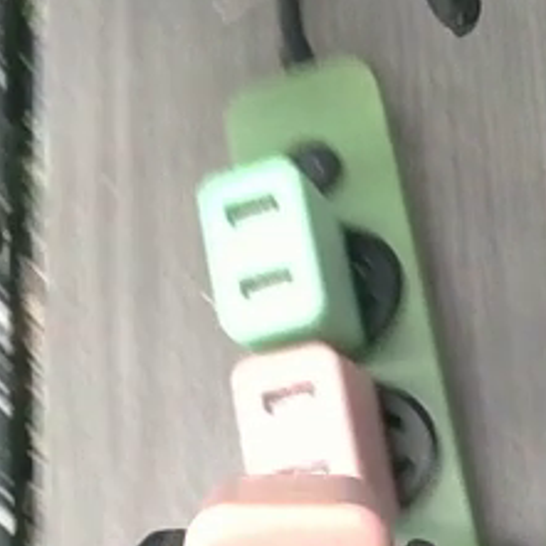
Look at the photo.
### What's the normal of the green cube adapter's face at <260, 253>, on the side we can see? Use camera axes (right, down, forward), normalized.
x=-0.28, y=-0.27, z=-0.92

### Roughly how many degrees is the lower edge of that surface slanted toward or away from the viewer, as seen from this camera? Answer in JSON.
{"direction": "toward", "degrees": 17}

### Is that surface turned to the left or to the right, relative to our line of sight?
left

